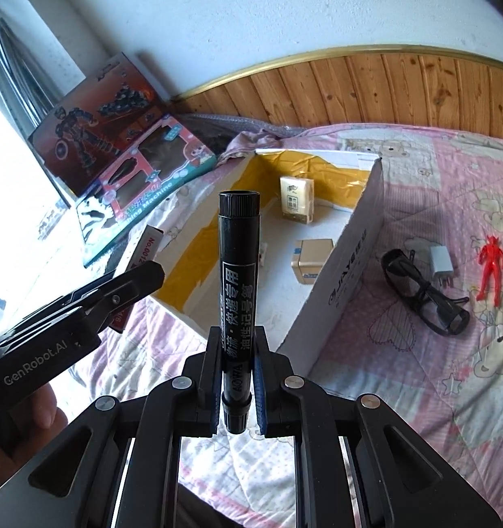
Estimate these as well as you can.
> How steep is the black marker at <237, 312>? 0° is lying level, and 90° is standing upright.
53°
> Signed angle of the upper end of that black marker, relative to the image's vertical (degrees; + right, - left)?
1
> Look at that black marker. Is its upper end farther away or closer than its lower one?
closer
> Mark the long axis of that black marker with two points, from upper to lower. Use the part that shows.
<238, 190> and <236, 433>
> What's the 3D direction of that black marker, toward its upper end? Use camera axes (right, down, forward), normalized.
(0.03, -0.93, -0.35)
